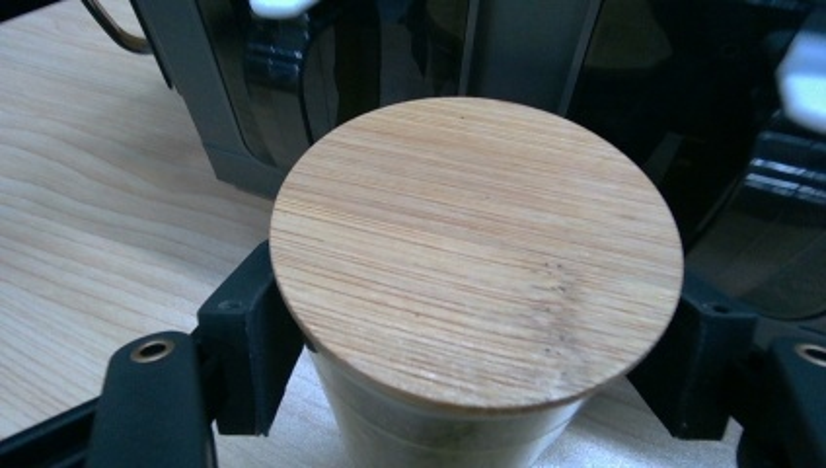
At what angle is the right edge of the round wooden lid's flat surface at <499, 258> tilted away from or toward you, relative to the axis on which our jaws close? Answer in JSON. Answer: {"direction": "none", "degrees": 0}
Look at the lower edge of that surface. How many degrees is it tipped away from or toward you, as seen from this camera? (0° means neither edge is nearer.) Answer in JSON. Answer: {"direction": "toward", "degrees": 32}
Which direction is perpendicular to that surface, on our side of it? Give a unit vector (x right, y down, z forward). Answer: (0.00, -0.57, -0.82)
